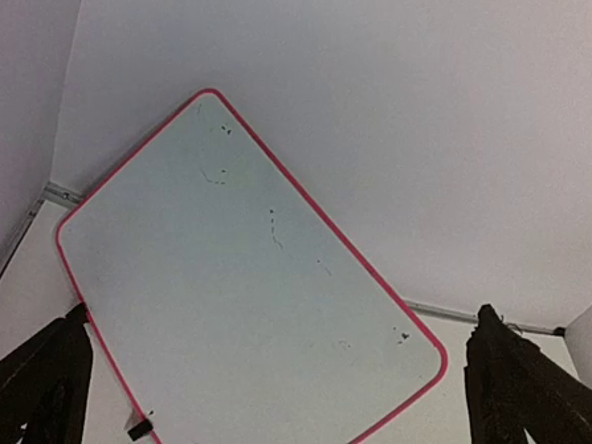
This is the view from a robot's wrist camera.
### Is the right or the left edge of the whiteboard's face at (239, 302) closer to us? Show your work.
Normal (right, down, forward): [-0.34, -0.18, -0.92]
Result: right

